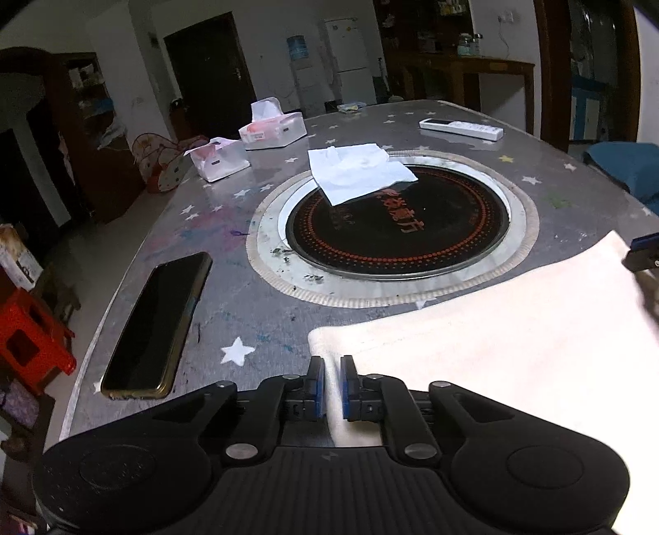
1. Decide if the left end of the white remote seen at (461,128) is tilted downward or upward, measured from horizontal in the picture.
up
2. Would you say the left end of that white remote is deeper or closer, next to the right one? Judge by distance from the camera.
deeper
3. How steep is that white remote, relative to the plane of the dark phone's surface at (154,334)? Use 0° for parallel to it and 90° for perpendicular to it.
1 degree
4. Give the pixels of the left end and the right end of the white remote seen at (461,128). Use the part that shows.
(419,124) and (503,135)
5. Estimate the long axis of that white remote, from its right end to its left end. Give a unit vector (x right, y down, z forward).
x=-0.71, y=-0.31, z=0.63
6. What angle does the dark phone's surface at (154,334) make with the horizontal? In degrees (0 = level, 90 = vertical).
0 degrees
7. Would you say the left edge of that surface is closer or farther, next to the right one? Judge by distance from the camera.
farther
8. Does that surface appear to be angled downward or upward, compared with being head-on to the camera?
up
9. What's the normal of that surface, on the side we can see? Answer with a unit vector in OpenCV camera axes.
x=-0.20, y=-0.76, z=-0.62
